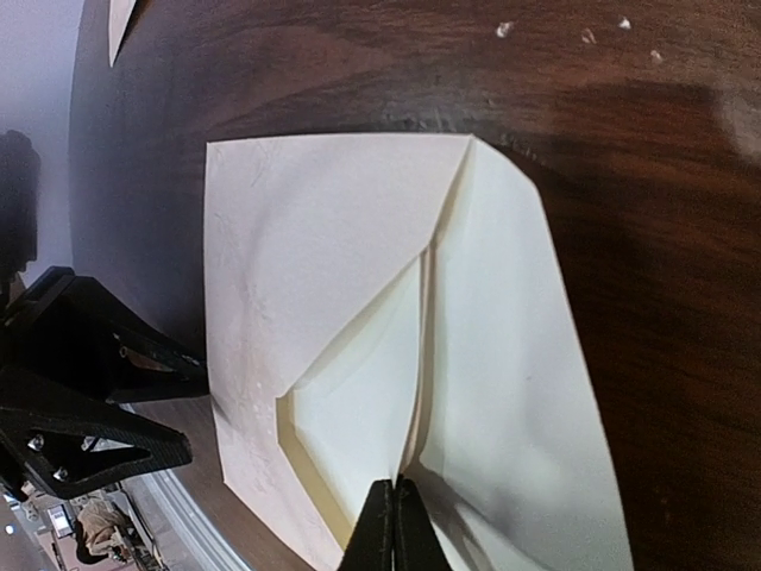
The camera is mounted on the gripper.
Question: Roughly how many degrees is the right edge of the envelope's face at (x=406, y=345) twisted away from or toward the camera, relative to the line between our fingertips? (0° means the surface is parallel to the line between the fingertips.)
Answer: Toward by 40 degrees

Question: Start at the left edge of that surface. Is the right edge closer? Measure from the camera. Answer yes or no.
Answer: Yes

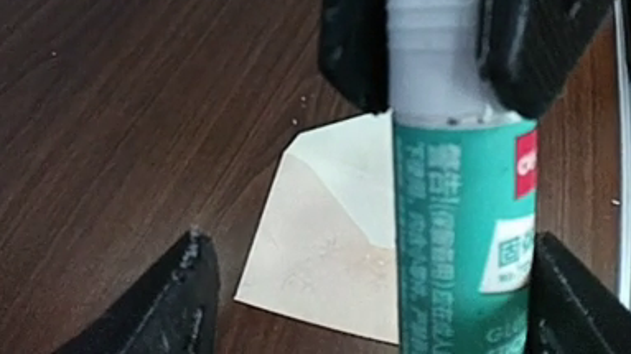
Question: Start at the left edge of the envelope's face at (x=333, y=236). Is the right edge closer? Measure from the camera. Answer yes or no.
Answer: No

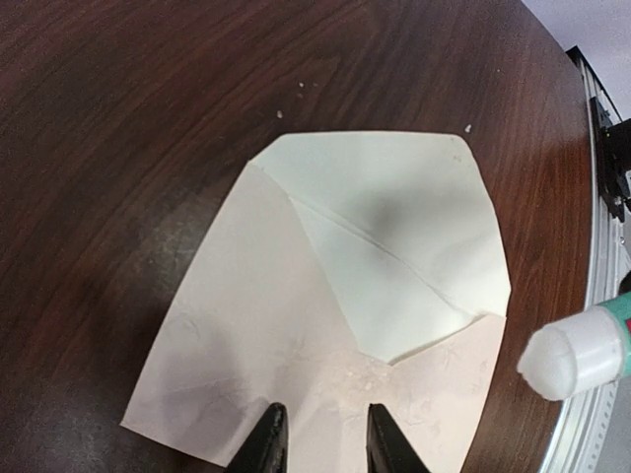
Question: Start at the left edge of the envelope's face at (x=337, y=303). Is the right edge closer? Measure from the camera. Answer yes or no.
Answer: No

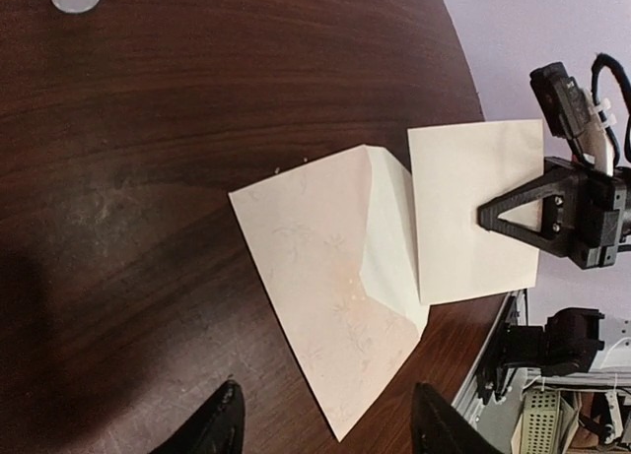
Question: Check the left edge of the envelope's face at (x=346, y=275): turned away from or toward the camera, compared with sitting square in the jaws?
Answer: Toward

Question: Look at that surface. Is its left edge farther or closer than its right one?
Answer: Closer

